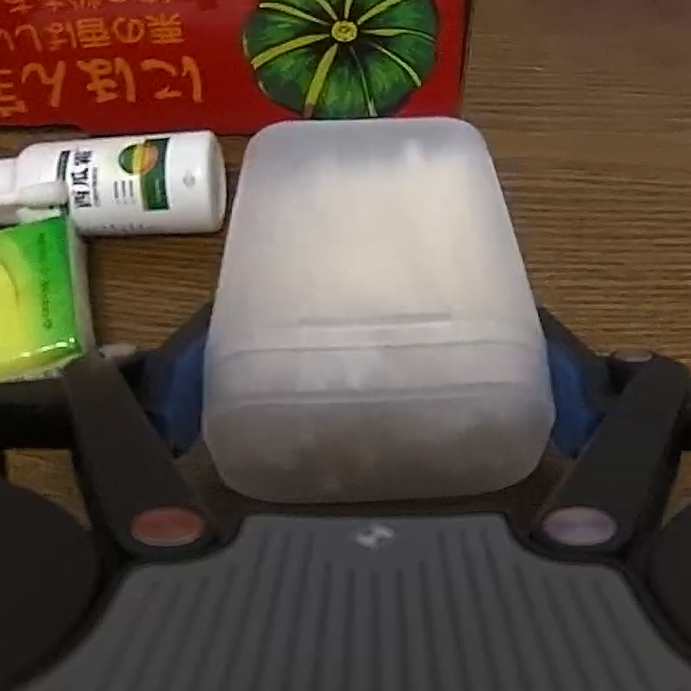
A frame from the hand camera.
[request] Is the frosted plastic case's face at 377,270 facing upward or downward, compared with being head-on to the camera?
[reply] Up.
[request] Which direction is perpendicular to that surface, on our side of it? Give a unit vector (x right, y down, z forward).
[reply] [-0.03, -0.64, -0.77]
